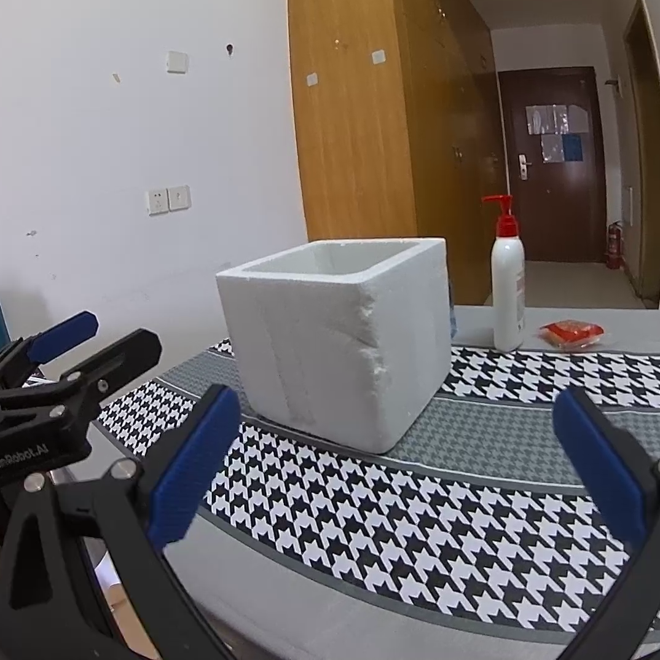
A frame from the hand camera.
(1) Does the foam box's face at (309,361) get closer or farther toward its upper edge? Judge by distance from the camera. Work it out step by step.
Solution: Normal (right, down, forward): [-0.59, 0.38, -0.71]
Result: Closer.
